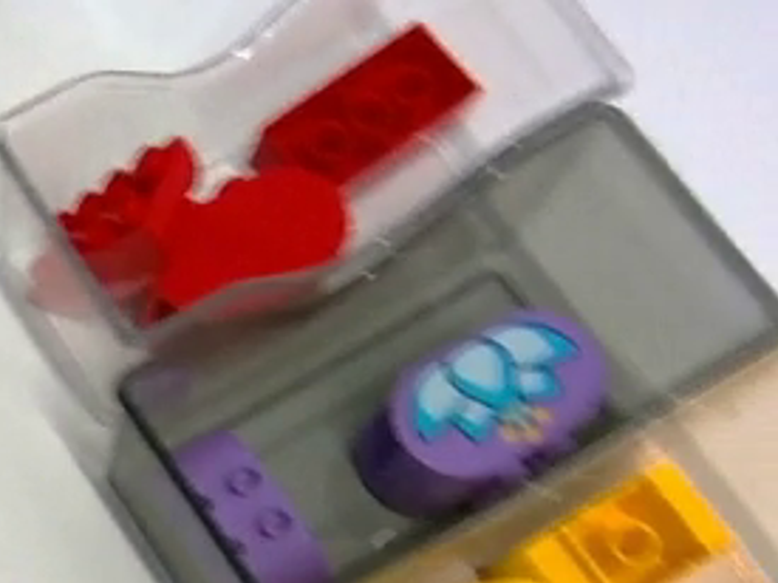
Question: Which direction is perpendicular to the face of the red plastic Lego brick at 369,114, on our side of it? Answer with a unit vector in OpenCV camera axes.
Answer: (0.32, -0.44, -0.84)

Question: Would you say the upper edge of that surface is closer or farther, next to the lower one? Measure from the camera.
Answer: farther

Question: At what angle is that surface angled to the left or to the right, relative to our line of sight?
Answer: 20 deg right

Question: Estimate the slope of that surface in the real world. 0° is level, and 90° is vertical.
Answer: 3 deg

